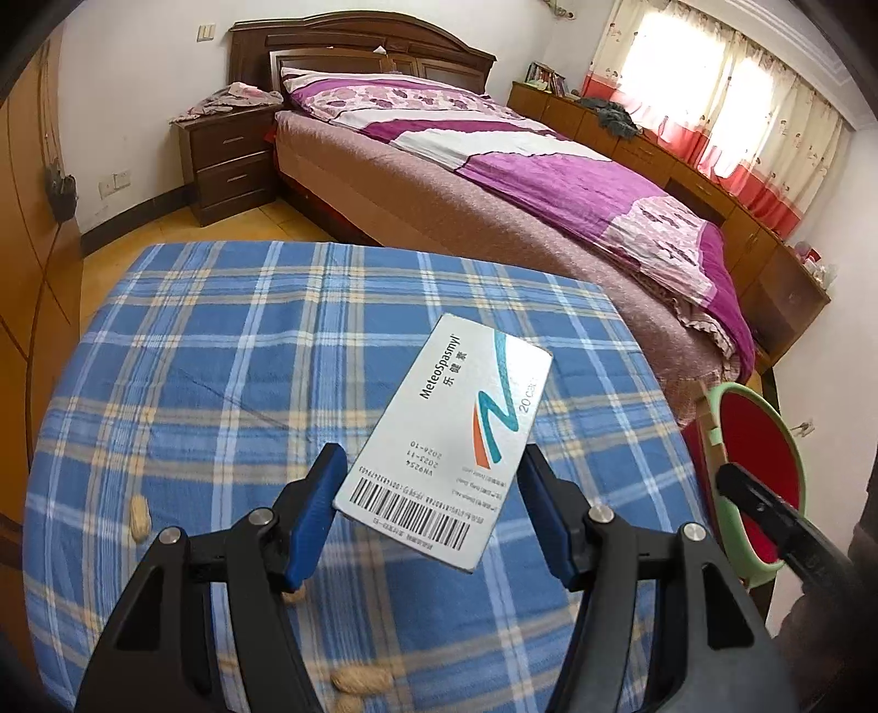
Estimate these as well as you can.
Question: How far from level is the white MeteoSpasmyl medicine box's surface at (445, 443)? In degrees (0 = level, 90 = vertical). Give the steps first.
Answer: Normal (right, down, forward): [0.03, -0.58, -0.81]
Up: [0.23, -0.64, -0.73]
Result: 13 degrees

